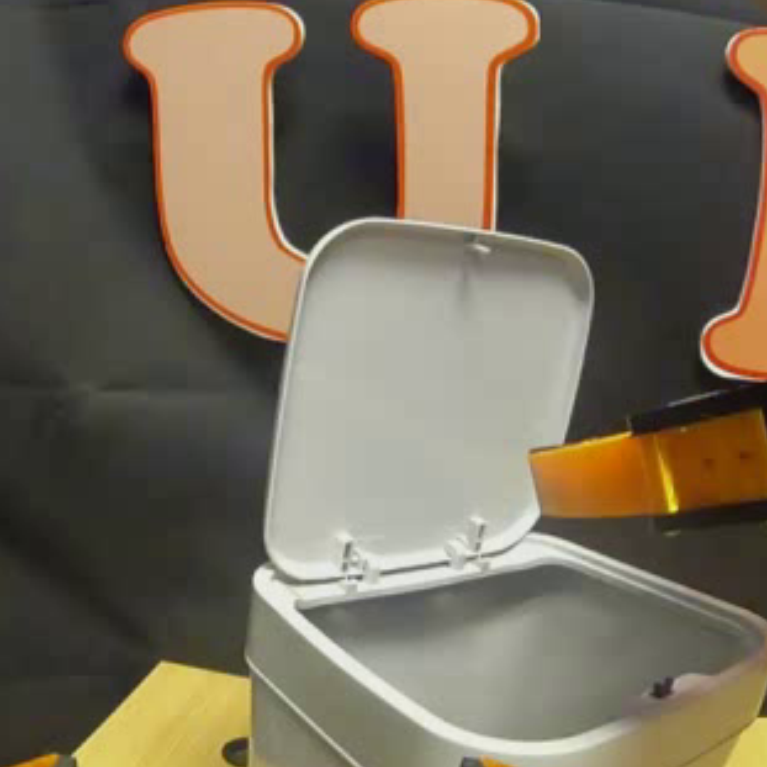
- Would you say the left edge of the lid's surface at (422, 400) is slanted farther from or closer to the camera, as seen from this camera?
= closer
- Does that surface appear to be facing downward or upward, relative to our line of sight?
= down
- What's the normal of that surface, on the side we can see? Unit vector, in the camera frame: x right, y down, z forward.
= x=0.57, y=0.23, z=-0.79
